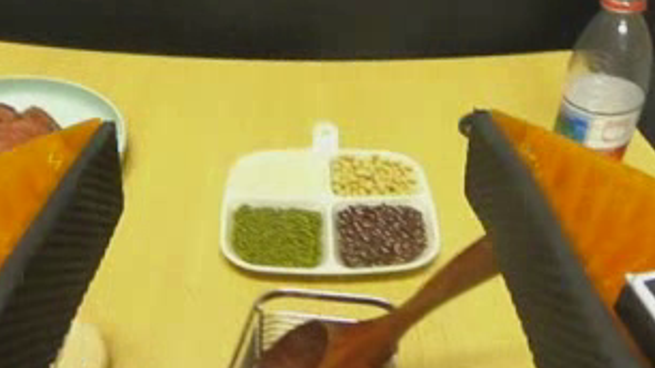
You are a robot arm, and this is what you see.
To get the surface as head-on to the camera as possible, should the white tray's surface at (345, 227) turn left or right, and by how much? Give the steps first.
Normal (right, down, forward): [0.03, -0.71, -0.70]
Result: Turn it 3 degrees left.

